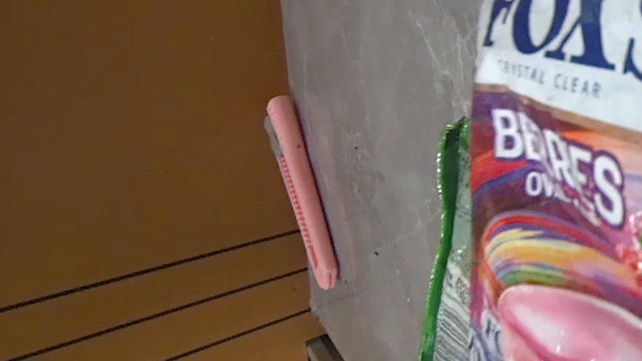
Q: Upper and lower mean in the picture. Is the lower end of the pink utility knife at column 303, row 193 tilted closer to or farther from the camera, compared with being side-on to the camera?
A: closer
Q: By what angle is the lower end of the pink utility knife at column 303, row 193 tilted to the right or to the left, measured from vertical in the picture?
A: 16° right
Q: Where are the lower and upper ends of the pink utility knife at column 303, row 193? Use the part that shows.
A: column 330, row 288 and column 275, row 97
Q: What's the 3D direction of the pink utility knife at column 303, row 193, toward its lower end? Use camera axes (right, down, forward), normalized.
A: (0.26, 0.88, -0.40)
